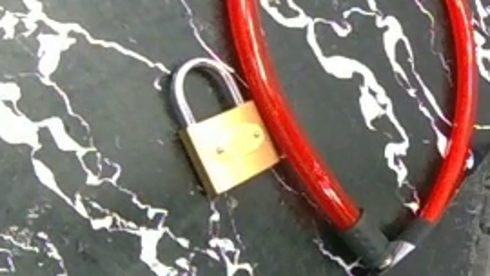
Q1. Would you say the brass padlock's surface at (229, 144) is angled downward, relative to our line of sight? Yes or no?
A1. no

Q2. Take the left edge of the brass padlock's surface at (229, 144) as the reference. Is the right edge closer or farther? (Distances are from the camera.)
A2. farther

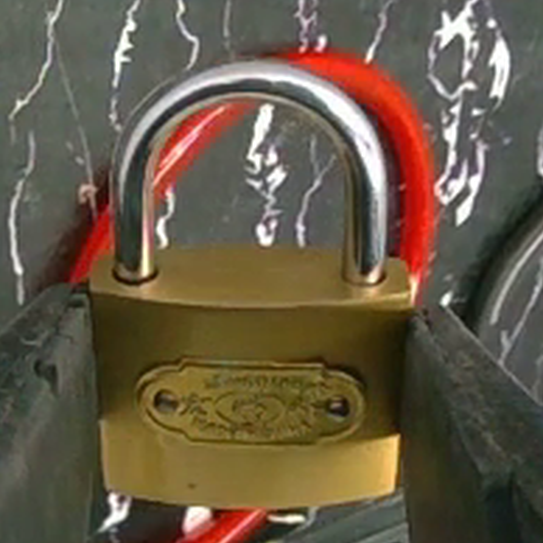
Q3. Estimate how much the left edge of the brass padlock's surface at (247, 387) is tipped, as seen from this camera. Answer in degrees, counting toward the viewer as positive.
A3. -2

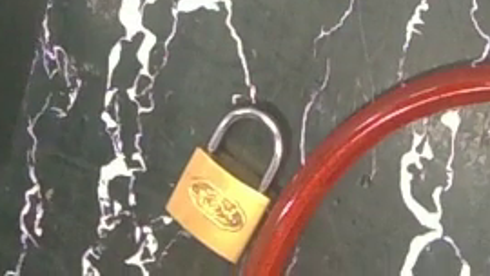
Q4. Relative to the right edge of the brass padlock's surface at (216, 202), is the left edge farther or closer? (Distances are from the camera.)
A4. farther

